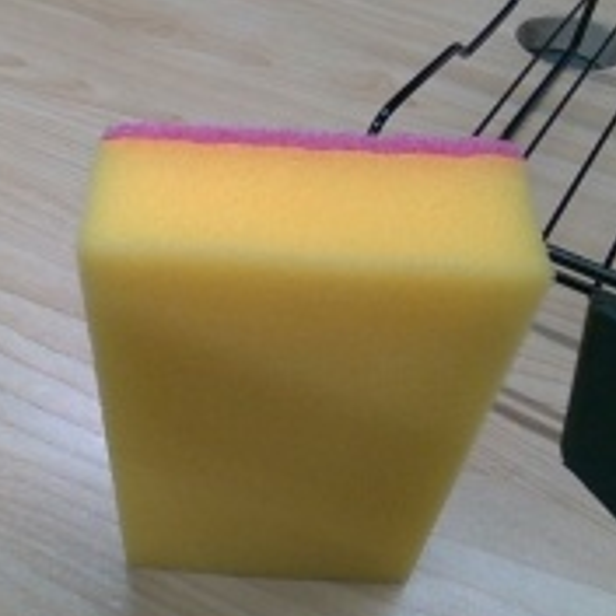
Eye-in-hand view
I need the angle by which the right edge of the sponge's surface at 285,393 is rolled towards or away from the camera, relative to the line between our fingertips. 4 deg towards
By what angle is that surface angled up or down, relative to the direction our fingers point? 29 deg down
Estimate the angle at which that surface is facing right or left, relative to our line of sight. 0 deg
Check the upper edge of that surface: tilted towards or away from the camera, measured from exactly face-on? towards
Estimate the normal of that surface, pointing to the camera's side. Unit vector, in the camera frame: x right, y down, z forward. (0.03, 0.73, -0.68)
